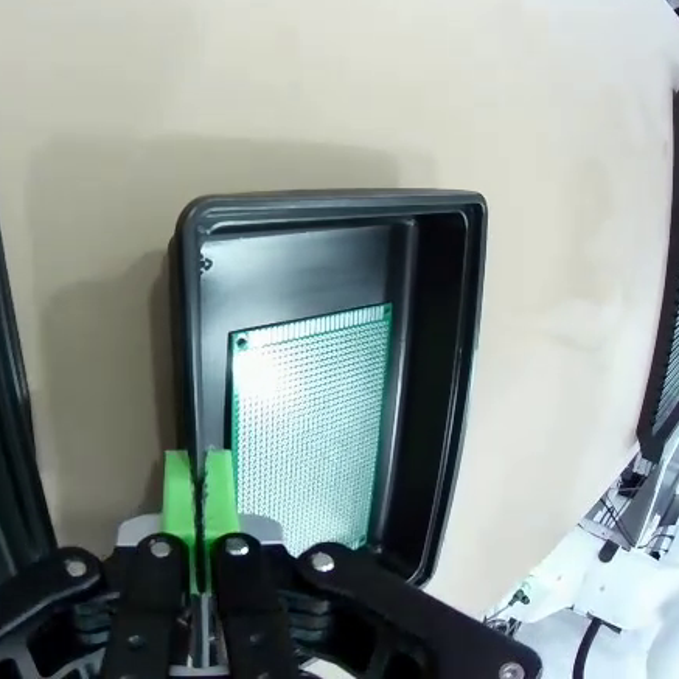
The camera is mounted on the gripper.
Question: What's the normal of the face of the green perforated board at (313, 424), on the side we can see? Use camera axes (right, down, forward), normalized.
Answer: (0.67, 0.28, -0.69)

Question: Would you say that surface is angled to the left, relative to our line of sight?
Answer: no

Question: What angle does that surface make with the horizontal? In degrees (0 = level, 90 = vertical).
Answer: 2°

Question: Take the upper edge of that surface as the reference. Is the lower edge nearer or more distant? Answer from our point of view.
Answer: more distant

